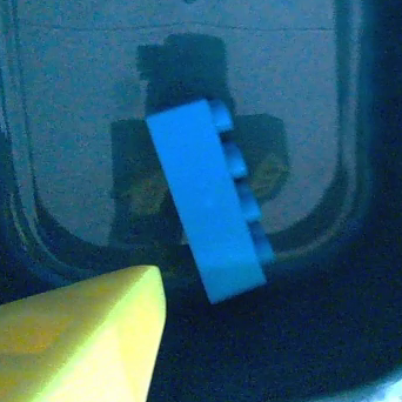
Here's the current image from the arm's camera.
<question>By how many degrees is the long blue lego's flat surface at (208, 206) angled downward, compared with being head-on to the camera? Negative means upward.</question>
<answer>16</answer>
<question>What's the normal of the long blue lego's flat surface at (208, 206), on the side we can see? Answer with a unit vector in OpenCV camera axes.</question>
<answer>x=0.02, y=0.27, z=-0.96</answer>
